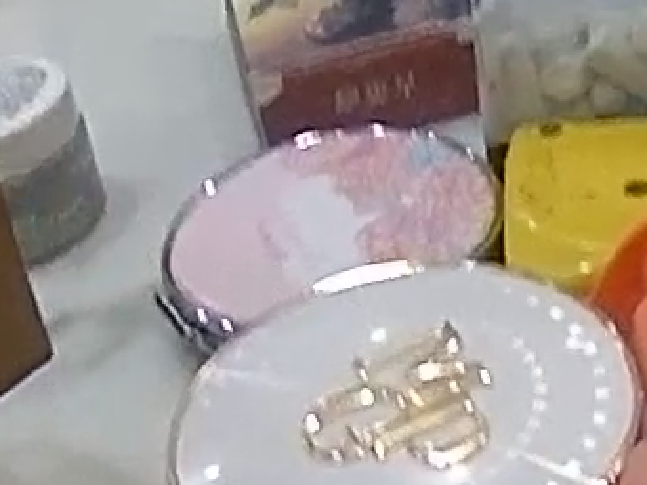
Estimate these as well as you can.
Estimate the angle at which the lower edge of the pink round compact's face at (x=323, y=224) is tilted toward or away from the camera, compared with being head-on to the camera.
Toward by 56 deg.
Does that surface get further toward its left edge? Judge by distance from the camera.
Yes.
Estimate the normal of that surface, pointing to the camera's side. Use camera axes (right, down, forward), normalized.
[-0.21, -0.81, -0.55]
